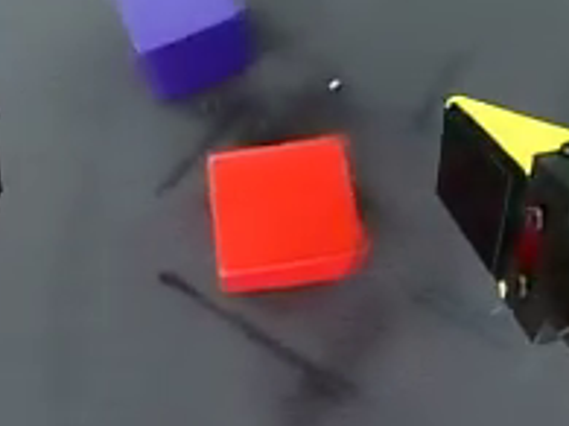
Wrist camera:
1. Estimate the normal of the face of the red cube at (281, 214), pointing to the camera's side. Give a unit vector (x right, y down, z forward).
(-0.01, -0.25, -0.97)
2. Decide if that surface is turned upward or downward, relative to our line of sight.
Up.
